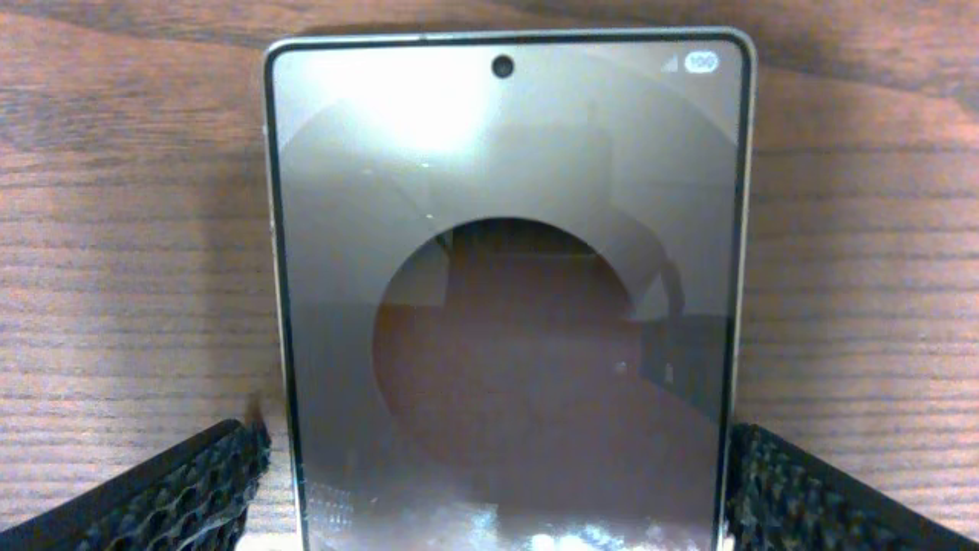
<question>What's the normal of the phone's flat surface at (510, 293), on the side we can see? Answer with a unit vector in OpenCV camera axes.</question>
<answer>[-0.02, 0.18, -0.98]</answer>
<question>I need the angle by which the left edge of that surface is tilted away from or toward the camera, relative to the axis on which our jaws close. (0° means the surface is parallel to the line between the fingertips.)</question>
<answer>Away by 1 degree</answer>
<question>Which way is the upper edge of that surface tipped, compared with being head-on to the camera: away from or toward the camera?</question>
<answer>Toward</answer>
